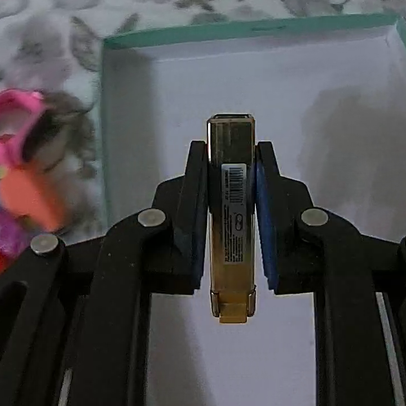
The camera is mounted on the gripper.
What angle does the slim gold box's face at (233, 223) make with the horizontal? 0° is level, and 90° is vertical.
27 degrees
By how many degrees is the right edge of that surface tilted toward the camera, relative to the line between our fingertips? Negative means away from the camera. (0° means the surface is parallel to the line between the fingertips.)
2
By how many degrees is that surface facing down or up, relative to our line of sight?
20 degrees down
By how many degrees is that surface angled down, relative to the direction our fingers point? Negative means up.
-22
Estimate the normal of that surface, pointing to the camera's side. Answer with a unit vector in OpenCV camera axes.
(-0.08, 0.28, -0.96)
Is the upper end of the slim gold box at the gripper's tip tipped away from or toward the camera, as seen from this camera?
toward
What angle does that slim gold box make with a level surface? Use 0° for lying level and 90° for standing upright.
26 degrees
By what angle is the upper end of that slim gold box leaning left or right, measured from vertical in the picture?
0 degrees
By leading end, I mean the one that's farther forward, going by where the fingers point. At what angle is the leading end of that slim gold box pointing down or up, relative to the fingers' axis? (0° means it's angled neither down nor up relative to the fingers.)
68 degrees up
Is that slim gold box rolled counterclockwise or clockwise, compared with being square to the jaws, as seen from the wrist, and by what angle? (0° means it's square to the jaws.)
0 degrees
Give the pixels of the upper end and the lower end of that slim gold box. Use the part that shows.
(232, 114) and (231, 323)
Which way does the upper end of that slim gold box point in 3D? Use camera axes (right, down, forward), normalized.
(-0.01, -0.96, -0.28)
